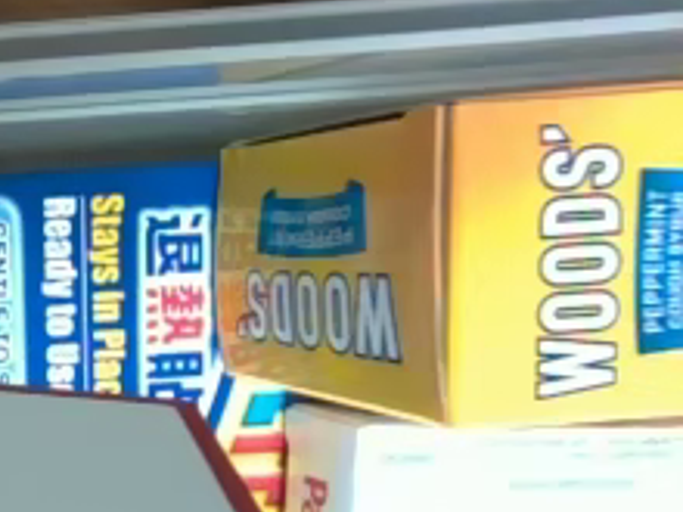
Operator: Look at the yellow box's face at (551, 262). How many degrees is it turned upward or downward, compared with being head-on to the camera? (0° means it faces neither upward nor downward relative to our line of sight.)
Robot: 3° downward
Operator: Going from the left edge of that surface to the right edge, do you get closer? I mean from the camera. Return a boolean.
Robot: false
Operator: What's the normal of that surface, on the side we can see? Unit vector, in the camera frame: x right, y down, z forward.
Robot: (0.50, 0.03, -0.87)
